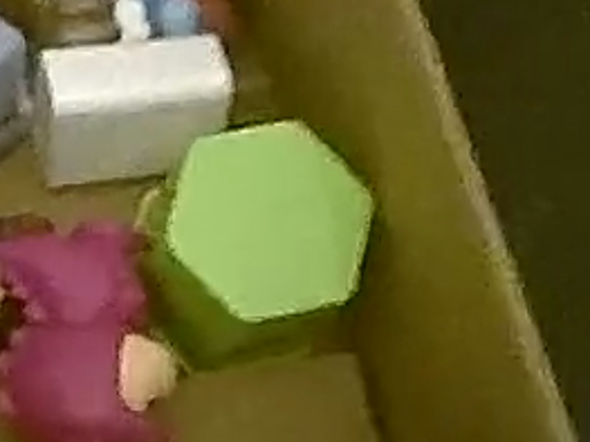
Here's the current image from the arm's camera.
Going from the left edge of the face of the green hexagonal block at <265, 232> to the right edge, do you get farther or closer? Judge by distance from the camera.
Farther.
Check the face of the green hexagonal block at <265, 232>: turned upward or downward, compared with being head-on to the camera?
Up.
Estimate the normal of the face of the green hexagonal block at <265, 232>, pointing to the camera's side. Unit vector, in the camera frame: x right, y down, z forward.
[0.21, -0.24, -0.95]
